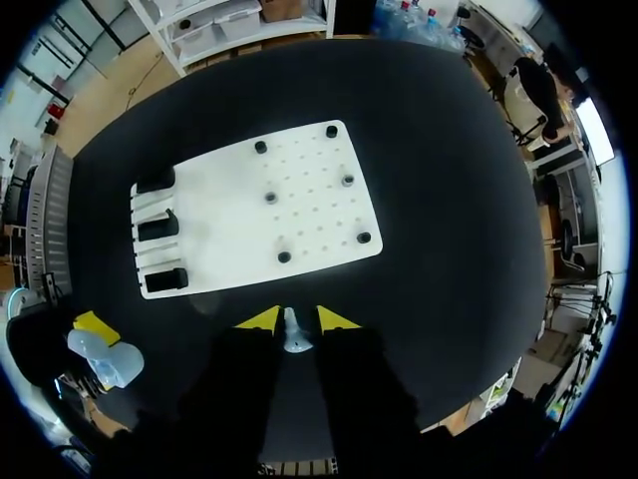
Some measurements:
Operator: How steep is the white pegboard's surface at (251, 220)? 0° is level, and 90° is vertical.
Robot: 0°
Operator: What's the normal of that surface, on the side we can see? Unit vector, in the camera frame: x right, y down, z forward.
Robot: (0.06, -0.05, -1.00)
